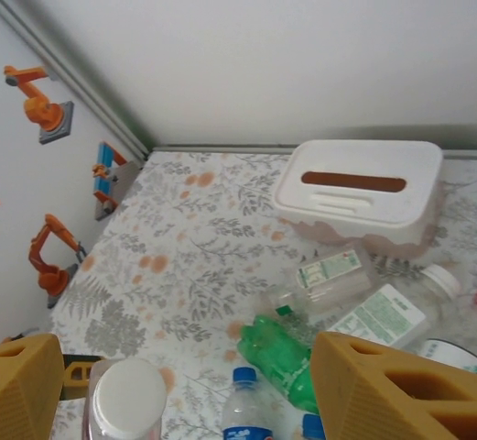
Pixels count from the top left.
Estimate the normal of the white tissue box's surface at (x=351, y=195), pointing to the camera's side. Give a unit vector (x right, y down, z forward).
(-0.45, -0.53, -0.72)
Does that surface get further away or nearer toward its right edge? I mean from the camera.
Nearer.
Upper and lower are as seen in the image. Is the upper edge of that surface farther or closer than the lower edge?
Farther.
